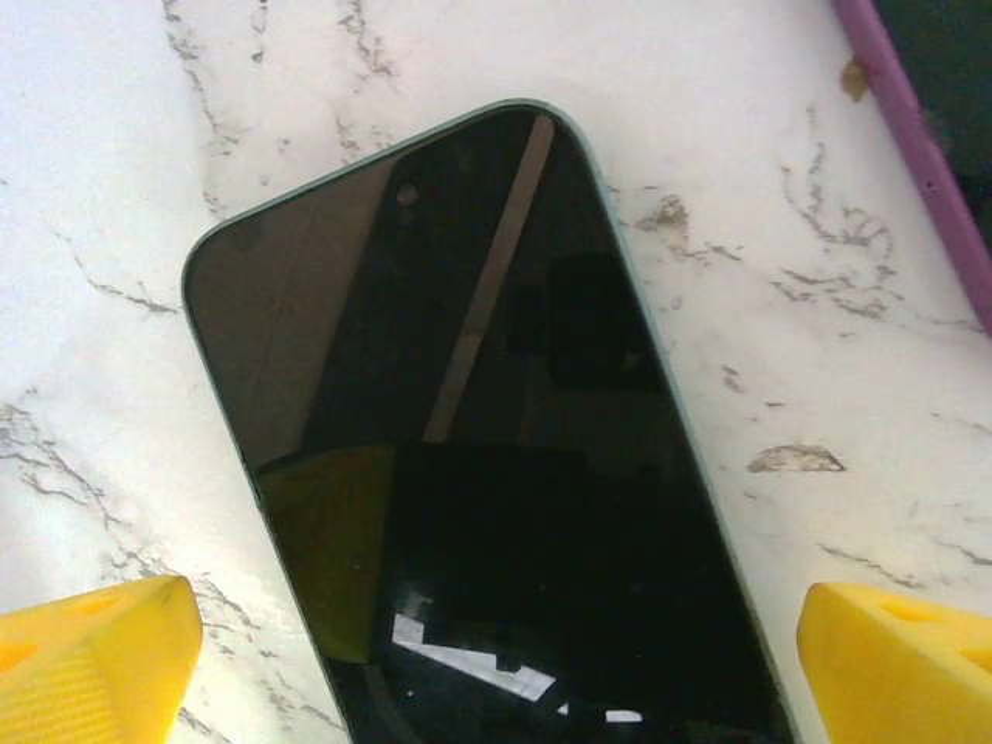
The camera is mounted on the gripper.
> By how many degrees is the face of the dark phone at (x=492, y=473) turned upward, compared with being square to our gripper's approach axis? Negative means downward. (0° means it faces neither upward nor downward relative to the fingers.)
19
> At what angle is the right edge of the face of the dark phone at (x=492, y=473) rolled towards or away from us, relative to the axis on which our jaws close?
9 degrees towards
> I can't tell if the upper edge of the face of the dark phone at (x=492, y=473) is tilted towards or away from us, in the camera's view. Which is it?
towards
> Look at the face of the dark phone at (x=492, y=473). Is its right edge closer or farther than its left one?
closer
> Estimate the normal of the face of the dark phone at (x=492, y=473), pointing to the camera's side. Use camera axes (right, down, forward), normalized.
x=-0.16, y=0.08, z=-0.98
